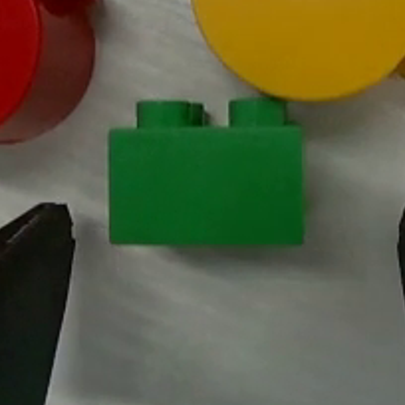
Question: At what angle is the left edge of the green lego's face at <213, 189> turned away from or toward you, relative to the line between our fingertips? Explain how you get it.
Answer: Normal (right, down, forward): x=-0.15, y=0.12, z=-0.98
Line between the fingertips: x=1.00, y=0.00, z=-0.06
Result: 5° away.

